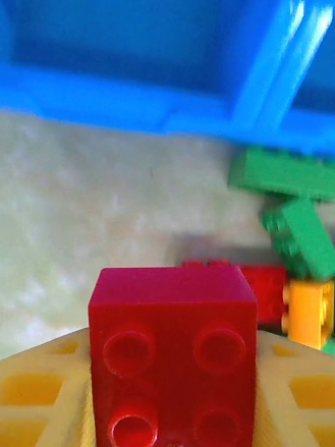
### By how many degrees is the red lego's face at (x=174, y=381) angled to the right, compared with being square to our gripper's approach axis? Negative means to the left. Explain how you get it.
Normal (right, down, forward): x=0.01, y=0.15, z=-0.99
Fingers: x=0.02, y=-0.53, z=0.85
Result: 2

